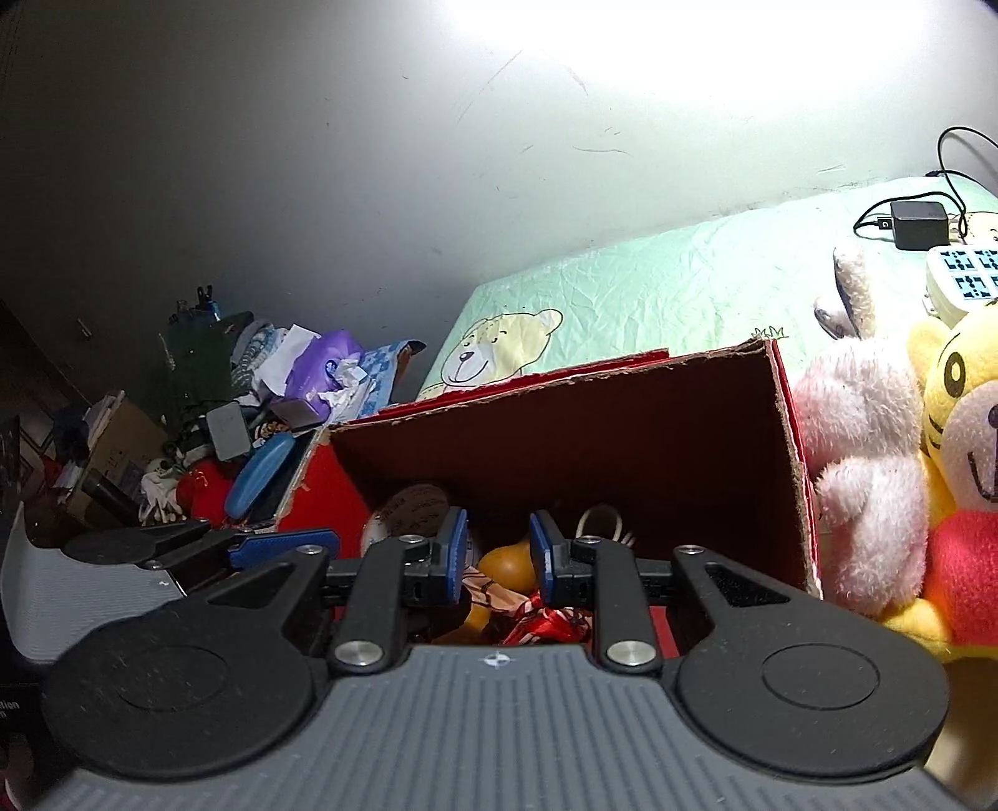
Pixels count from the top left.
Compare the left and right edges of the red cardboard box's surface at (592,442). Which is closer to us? right
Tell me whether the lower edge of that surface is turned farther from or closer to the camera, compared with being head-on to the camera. farther
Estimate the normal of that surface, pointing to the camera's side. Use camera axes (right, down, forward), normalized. (-0.23, 0.73, -0.64)
